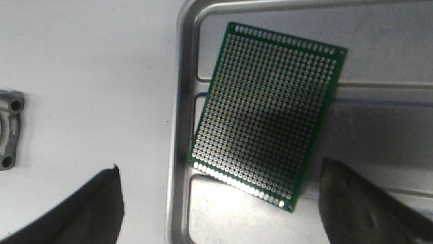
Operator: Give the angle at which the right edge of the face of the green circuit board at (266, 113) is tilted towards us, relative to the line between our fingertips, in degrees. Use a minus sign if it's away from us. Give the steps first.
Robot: Normal (right, down, forward): x=-0.41, y=0.02, z=-0.91
Line between the fingertips: x=1.00, y=-0.02, z=-0.01
Result: 23
